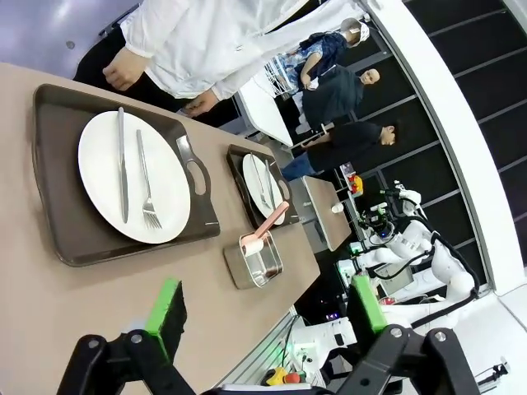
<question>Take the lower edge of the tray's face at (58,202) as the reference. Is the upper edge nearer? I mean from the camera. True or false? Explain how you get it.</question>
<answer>Normal (right, down, forward): [0.81, -0.39, -0.44]
Result: False.</answer>
